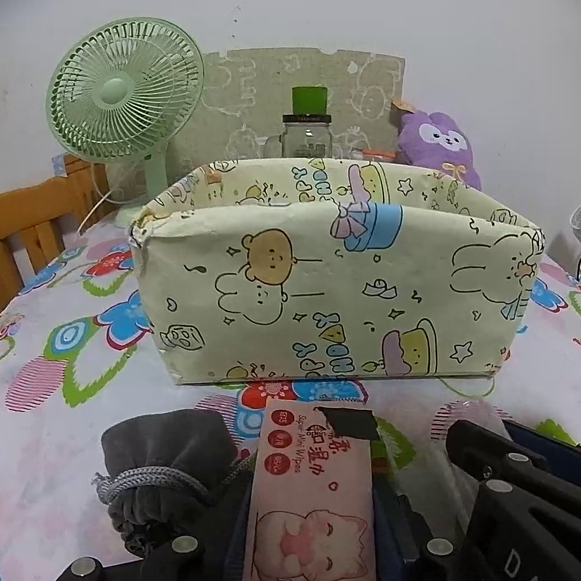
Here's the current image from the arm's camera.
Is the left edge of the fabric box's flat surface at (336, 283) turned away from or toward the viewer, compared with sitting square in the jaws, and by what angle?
toward by 5 degrees
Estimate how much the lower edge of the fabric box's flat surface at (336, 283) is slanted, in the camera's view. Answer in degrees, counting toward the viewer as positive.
-30
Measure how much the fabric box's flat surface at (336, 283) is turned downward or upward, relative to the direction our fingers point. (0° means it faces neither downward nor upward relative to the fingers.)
down by 32 degrees
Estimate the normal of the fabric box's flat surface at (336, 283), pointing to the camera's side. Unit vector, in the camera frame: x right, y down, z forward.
(0.05, 0.50, -0.86)
